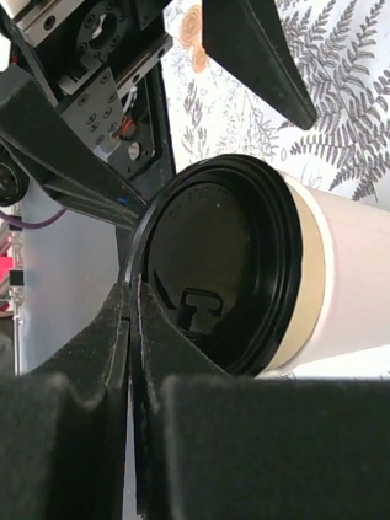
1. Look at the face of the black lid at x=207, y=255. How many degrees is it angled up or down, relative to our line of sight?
1° up
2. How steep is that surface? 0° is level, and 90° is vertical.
63°
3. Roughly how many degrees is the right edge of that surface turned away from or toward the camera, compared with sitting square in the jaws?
3° away
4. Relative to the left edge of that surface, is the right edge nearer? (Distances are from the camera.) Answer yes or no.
No
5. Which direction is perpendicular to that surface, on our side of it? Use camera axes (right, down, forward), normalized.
[0.16, -0.01, -0.99]
